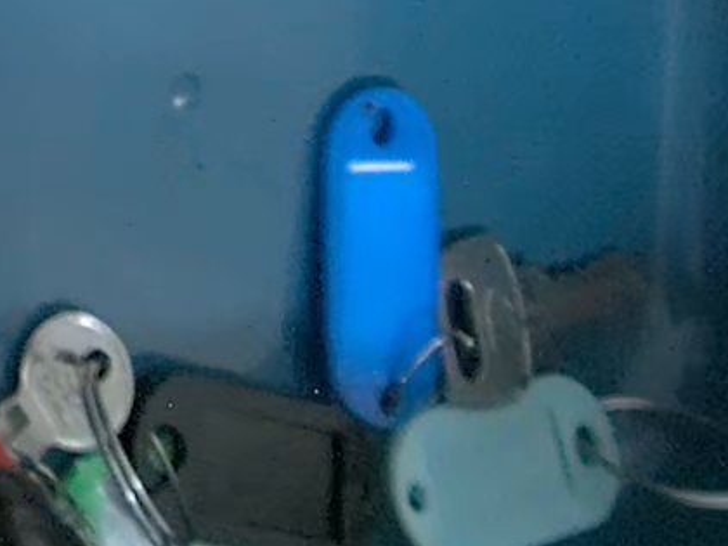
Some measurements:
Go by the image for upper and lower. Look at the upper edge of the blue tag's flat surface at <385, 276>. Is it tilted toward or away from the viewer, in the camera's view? Toward.
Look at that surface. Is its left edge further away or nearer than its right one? Nearer.
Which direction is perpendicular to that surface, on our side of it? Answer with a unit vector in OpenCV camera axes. [0.73, 0.20, -0.66]
